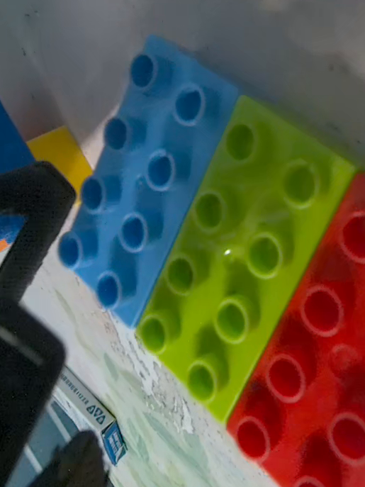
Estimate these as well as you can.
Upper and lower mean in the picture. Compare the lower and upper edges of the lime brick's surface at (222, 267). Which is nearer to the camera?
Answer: upper
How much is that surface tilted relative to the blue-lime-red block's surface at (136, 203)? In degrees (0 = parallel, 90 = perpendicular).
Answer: 3 degrees
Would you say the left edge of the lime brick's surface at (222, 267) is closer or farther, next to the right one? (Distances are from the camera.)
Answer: farther
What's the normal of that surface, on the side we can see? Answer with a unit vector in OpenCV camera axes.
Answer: (-0.65, 0.14, -0.74)
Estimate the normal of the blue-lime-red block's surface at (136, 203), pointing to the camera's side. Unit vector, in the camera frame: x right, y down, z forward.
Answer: (-0.66, 0.09, -0.75)
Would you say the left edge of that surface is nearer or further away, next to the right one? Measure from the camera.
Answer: further away
